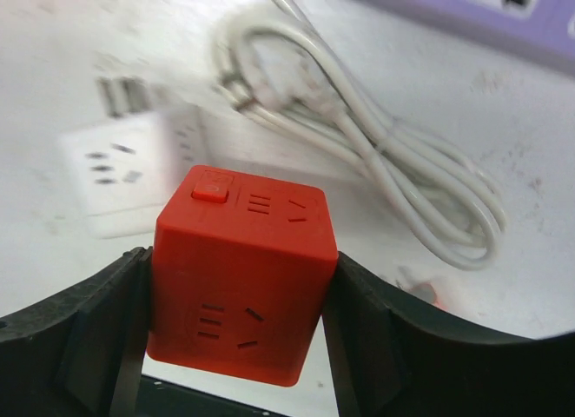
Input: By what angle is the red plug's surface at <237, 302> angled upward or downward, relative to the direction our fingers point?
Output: 27 degrees up
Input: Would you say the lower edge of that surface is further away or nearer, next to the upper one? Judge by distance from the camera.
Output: Further away
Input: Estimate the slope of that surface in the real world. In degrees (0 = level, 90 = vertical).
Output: 7 degrees
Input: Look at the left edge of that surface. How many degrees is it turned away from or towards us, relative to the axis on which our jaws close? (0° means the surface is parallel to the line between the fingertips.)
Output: 5 degrees away
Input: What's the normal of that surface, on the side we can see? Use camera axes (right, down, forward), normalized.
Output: x=0.03, y=0.39, z=-0.92
